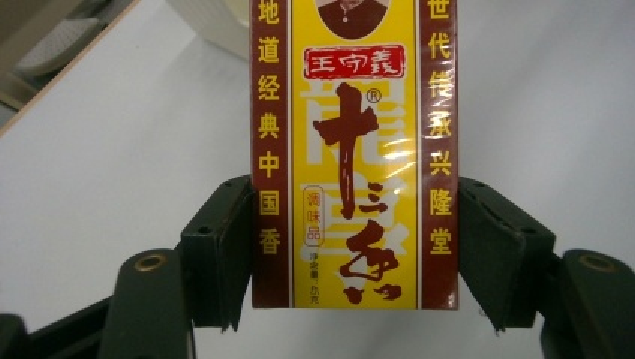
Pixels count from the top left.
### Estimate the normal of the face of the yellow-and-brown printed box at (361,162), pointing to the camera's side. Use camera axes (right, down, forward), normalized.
x=-0.06, y=0.03, z=-1.00

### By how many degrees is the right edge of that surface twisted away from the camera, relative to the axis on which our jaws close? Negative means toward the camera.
-3

